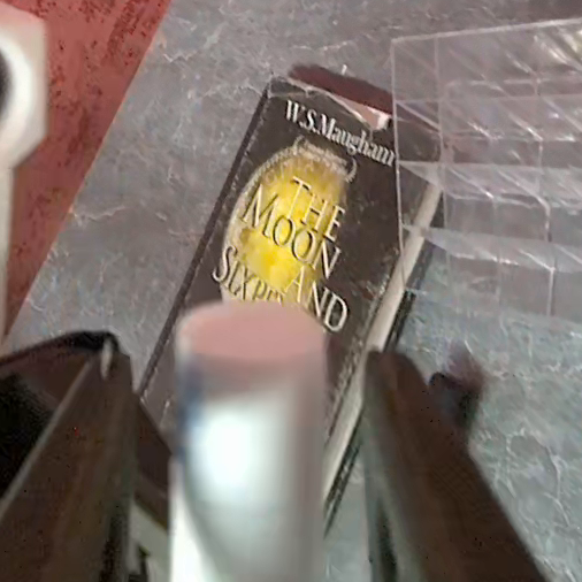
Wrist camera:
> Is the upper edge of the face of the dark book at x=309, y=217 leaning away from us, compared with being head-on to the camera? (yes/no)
yes
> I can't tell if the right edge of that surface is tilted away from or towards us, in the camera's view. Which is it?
towards
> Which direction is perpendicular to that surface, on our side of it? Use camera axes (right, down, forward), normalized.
x=-0.70, y=-0.22, z=-0.68
